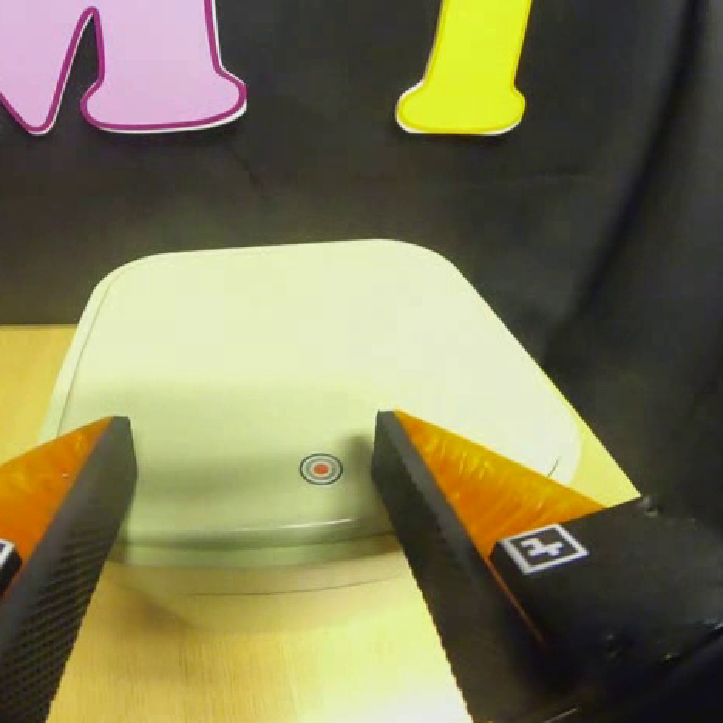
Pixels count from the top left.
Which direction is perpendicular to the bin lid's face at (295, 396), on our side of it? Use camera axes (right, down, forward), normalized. x=0.09, y=-0.71, z=-0.70
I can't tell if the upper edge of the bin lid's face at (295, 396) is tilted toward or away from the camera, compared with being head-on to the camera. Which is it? away from the camera
